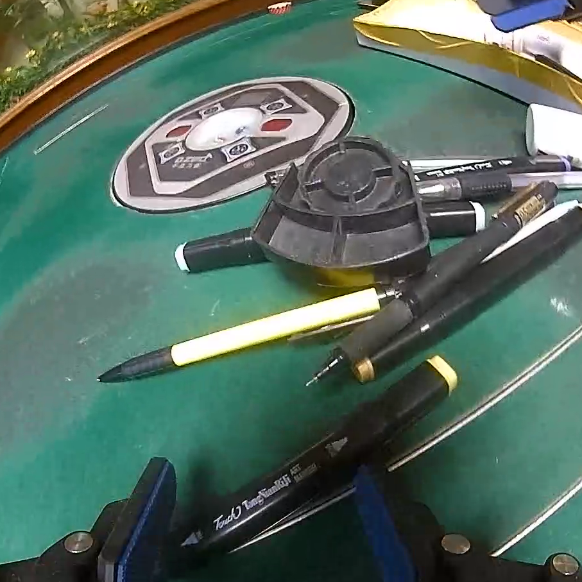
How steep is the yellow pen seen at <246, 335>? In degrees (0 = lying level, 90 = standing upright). 8 degrees
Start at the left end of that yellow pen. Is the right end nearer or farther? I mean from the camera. Nearer
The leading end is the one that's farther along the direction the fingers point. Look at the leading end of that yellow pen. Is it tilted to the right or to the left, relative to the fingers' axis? Left
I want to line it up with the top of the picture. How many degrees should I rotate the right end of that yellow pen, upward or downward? Turn it down by 16 degrees
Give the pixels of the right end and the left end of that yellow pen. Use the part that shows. <394, 294> and <98, 379>
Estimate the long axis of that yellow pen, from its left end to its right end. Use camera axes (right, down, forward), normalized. [0.93, -0.28, -0.24]
